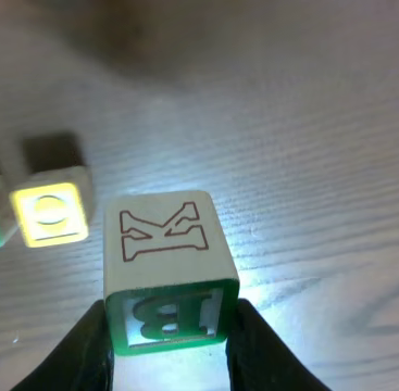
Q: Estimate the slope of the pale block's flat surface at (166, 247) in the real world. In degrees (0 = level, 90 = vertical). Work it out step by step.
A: Normal (right, down, forward): x=0.04, y=-0.74, z=-0.68
Up: x=0.13, y=0.33, z=-0.93
Result: 67 degrees
